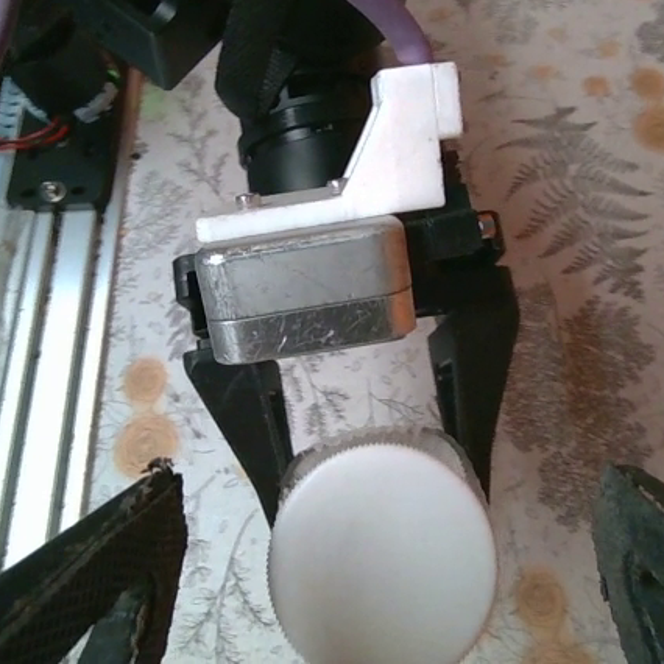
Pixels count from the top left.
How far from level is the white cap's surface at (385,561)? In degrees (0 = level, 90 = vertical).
12°.

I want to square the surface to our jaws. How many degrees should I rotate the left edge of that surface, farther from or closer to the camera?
Turn it farther from the camera by 2°.

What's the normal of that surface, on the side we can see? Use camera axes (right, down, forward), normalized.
[-0.06, -0.11, -0.99]

